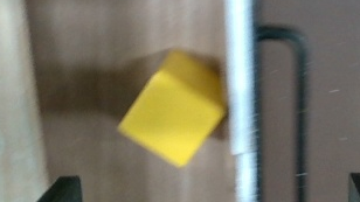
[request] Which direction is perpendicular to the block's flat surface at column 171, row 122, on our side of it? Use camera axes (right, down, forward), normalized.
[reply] x=-0.18, y=0.41, z=-0.89
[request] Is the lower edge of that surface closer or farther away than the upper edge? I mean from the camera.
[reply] farther away
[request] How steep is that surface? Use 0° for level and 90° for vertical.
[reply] 4°
